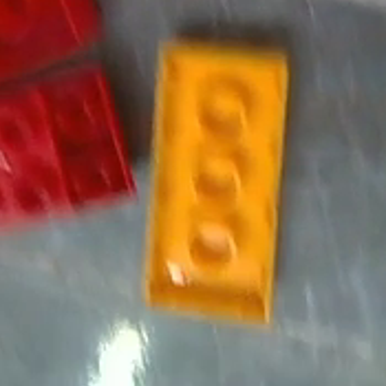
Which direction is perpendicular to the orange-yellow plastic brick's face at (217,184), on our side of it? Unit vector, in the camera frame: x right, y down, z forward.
[-0.19, 0.29, -0.94]

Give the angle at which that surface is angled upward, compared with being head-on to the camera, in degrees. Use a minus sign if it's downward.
-17

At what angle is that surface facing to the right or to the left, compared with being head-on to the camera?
left by 10 degrees

